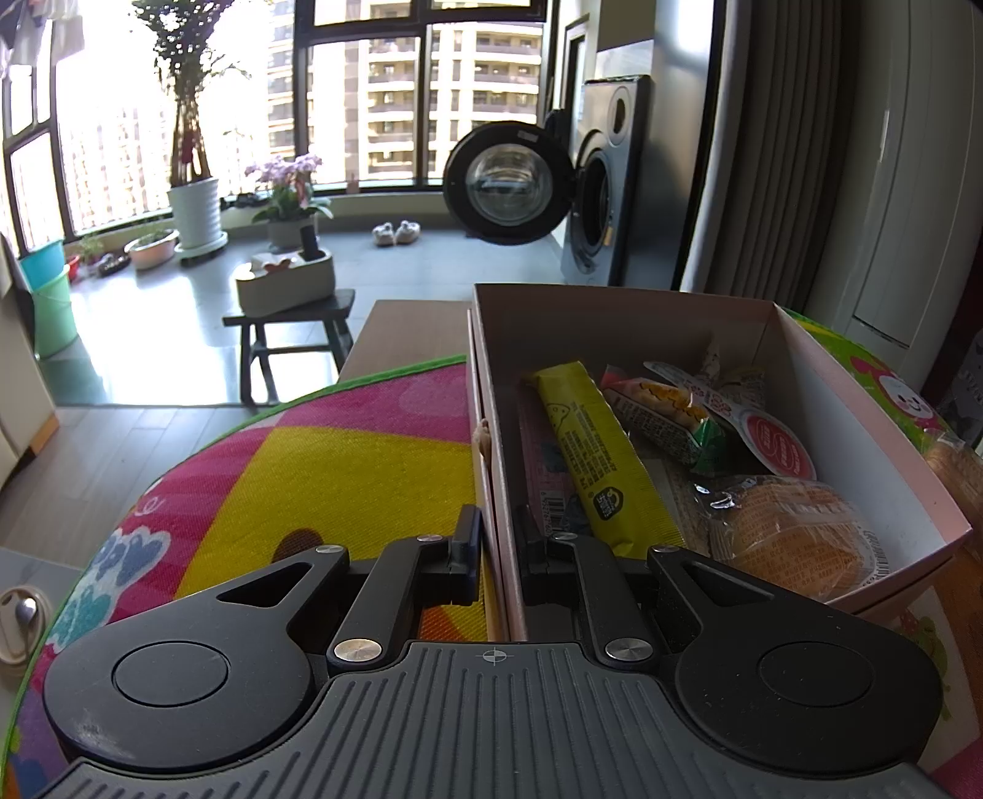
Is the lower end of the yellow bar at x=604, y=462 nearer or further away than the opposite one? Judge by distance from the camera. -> nearer
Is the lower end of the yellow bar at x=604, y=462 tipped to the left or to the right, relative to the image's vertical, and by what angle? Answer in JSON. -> {"direction": "right", "degrees": 25}
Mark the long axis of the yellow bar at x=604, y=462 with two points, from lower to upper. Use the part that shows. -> x=649, y=563 and x=555, y=362
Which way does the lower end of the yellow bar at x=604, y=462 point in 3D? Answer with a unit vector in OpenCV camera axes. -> x=0.19, y=0.65, z=-0.74
